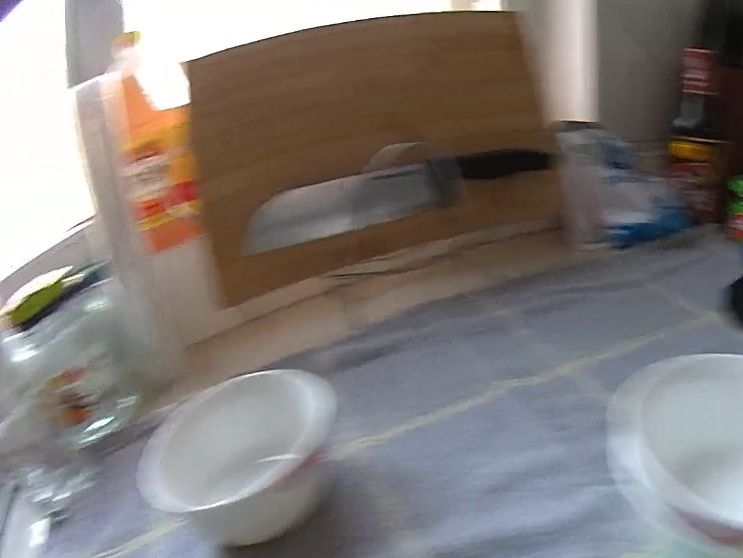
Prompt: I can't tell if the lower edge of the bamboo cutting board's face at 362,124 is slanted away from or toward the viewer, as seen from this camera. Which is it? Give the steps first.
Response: Normal (right, down, forward): (0.17, -0.09, -0.98)
Result: toward the viewer

